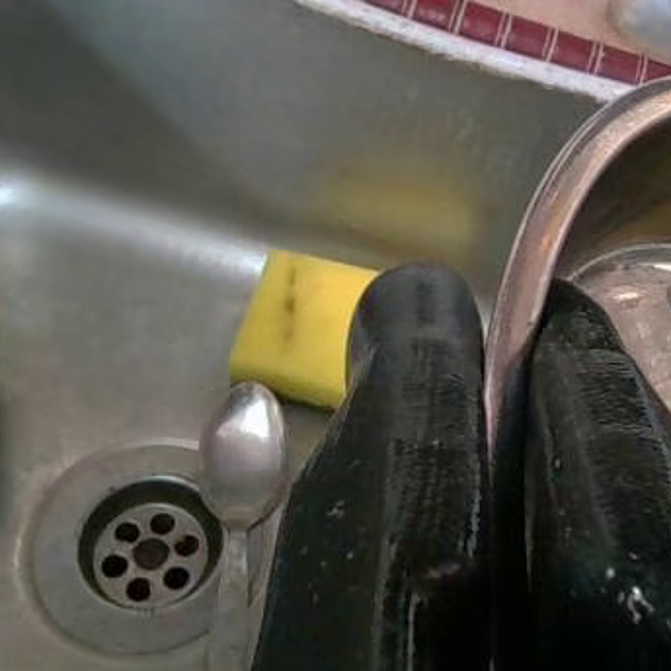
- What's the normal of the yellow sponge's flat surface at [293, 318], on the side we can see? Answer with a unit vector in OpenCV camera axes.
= [0.05, -0.58, -0.82]
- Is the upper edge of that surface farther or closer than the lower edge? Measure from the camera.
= Farther
